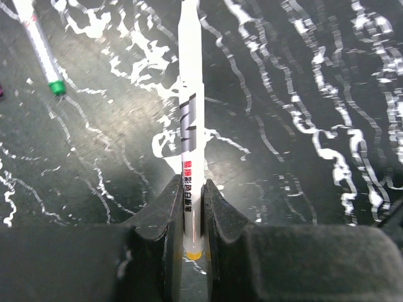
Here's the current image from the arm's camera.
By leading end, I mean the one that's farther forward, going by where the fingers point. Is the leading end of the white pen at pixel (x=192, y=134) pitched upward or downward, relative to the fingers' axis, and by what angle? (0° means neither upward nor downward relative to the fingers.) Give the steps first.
Ends: upper (x=189, y=0); lower (x=195, y=259)
Axis, lower to upper (right, down, forward): (0.00, -0.91, -0.42)
Fingers: (0.00, -0.76, 0.65)
Result: upward by 65 degrees
